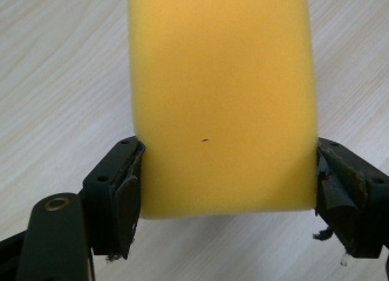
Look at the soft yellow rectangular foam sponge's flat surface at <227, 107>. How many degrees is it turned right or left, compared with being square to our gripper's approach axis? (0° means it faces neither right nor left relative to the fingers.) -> left by 2°
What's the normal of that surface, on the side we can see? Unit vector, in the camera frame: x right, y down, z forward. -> (-0.08, -0.01, -1.00)
